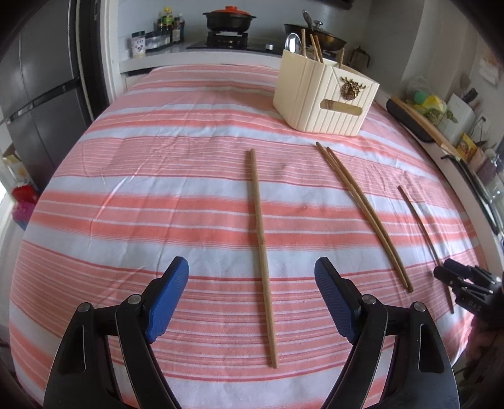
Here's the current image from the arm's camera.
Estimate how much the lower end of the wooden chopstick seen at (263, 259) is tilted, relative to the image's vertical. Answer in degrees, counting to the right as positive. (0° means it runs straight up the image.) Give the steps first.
Ends: lower (274, 368); upper (251, 148)
Result: 6
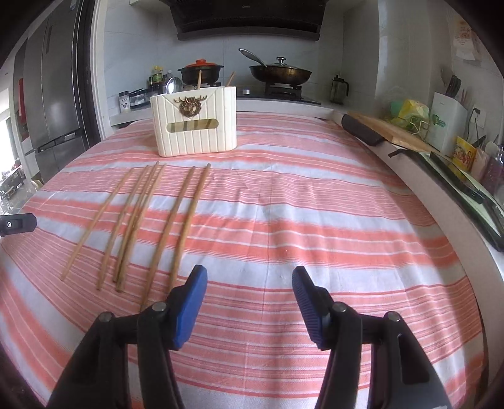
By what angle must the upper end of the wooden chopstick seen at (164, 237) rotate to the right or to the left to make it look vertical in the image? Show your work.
Ends: upper (194, 166); lower (141, 311)
Result: turn it to the left by 20 deg
